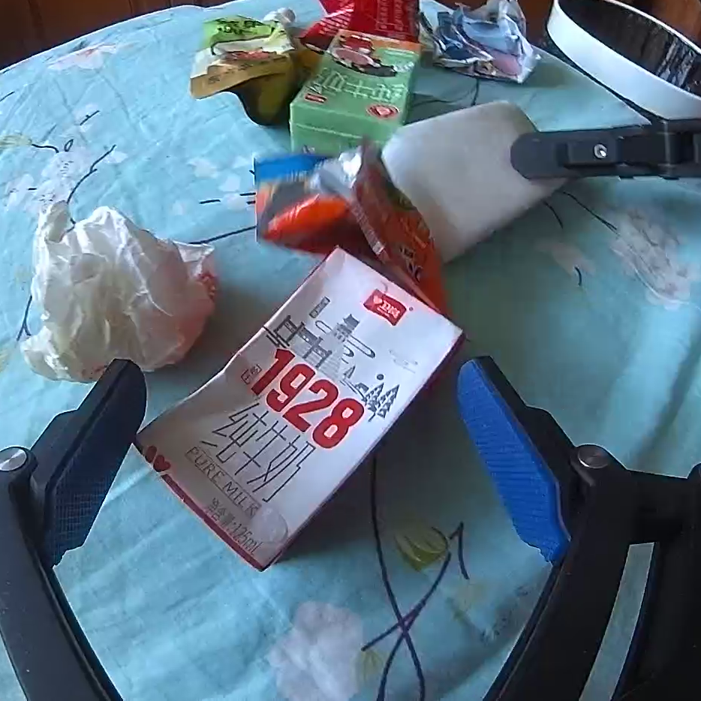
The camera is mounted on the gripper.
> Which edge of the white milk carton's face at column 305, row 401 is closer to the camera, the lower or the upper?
Lower
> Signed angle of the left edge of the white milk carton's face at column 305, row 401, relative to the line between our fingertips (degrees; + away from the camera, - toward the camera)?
9
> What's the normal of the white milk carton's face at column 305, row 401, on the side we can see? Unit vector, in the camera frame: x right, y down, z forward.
(-0.05, -0.32, -0.94)
